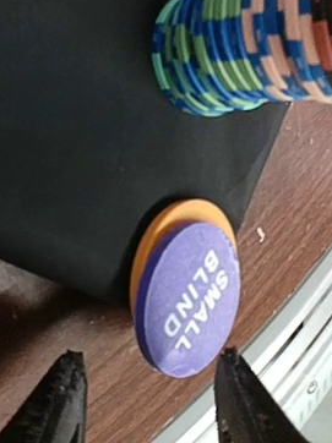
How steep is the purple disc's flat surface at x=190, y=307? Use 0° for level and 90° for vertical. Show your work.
Normal (right, down, forward): [0.74, 0.04, -0.67]
Up: [0.71, 0.19, -0.68]
Result: 9°
